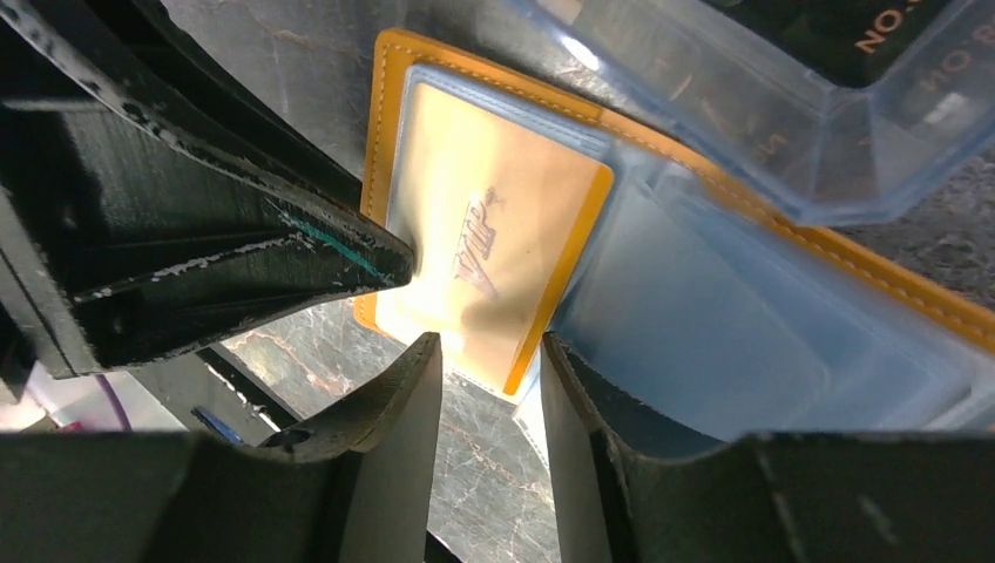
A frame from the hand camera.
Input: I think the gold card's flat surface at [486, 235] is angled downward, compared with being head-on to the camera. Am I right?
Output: yes
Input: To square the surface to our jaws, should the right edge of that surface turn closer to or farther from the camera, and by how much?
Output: turn it 27 deg farther from the camera
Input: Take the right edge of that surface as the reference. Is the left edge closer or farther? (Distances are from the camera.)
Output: farther
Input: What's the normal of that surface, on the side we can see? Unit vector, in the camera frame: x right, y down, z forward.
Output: [-0.45, 0.46, -0.76]
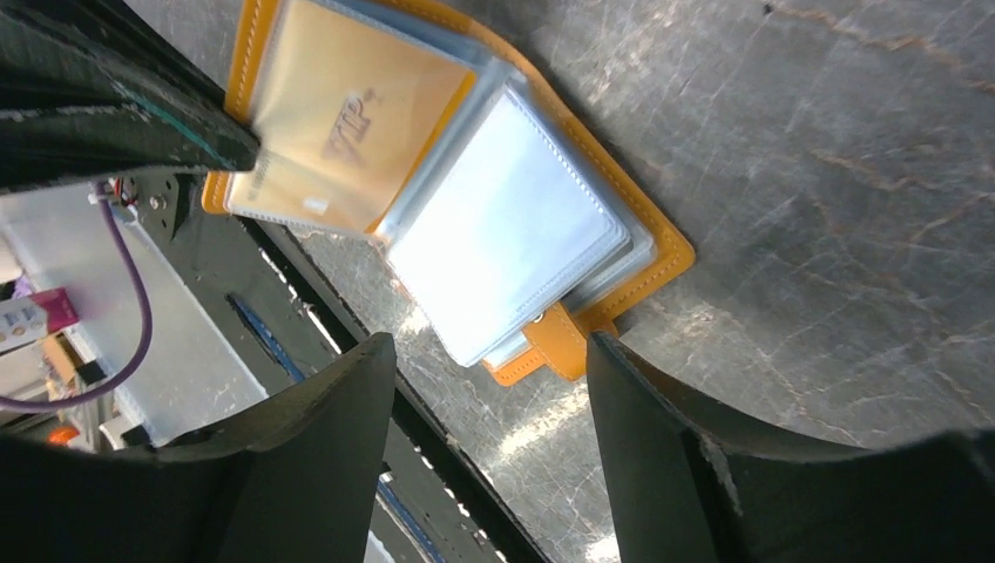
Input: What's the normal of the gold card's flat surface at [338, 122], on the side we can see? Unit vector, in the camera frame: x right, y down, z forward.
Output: [0.26, 0.82, -0.51]
